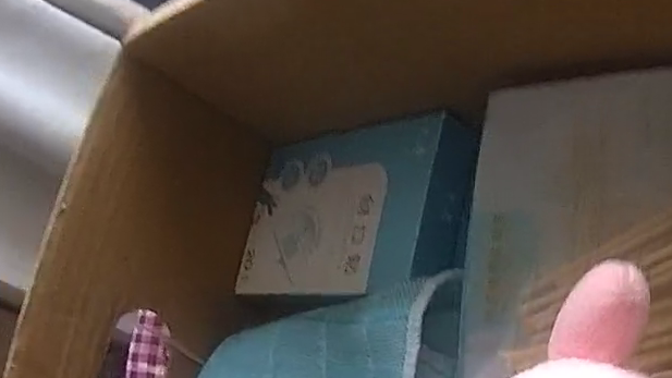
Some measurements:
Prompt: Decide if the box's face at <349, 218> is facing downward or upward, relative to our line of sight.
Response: up

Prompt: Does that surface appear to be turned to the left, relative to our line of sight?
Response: yes

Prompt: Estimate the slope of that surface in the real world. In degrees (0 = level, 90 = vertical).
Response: 2°

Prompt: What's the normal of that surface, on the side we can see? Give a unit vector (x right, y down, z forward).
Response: x=-0.71, y=-0.38, z=-0.60

